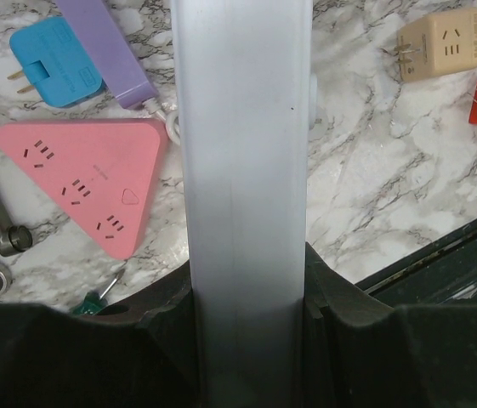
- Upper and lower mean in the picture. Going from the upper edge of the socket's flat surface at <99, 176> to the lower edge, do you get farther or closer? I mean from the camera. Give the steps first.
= Normal (right, down, forward): x=-0.03, y=0.34, z=-0.94
Result: Farther
